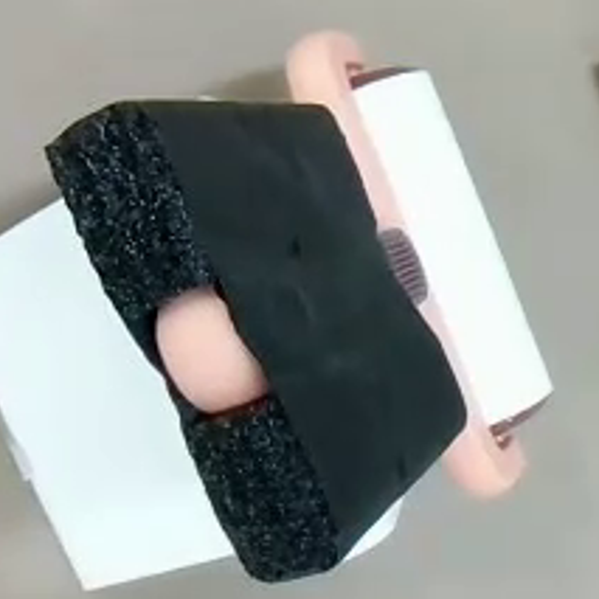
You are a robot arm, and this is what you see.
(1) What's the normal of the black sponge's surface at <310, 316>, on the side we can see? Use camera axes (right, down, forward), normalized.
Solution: [0.82, -0.39, -0.41]
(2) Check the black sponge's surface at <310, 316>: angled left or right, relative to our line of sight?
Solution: right
